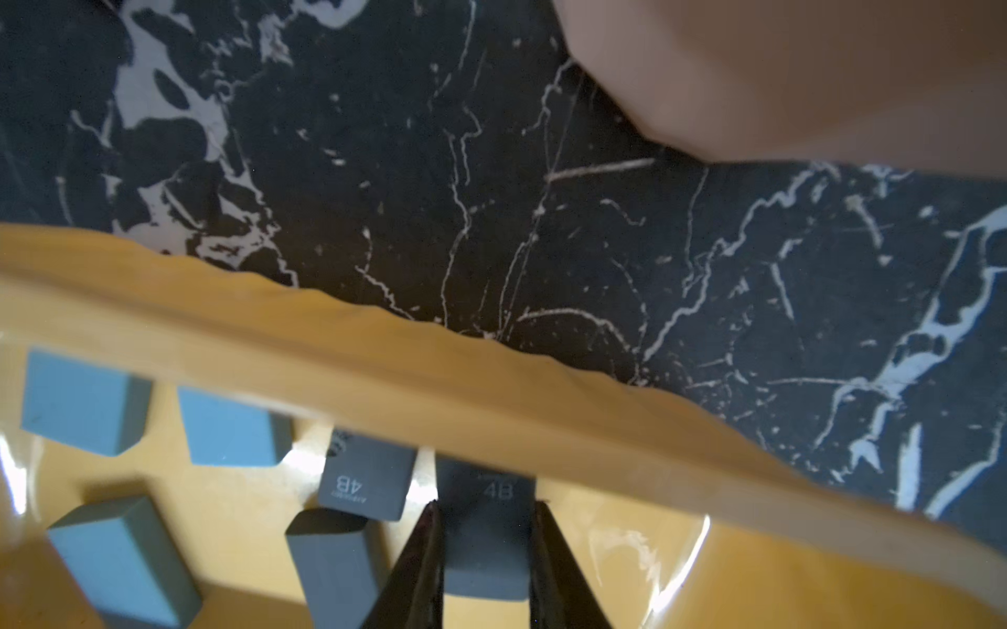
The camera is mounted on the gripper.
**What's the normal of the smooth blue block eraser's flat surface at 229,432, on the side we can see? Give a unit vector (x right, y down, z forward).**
[0.07, 0.26, -0.96]

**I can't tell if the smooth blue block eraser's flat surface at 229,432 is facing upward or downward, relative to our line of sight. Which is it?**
downward

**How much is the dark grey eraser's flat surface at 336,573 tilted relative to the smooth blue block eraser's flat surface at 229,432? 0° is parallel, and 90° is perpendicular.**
7 deg

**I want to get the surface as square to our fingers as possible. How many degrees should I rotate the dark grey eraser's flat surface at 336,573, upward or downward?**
turn it downward by 14 deg

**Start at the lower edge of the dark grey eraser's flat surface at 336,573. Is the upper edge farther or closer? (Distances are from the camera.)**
closer

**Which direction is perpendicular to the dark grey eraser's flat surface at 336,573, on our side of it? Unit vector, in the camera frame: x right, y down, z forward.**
[-0.04, 0.21, -0.98]

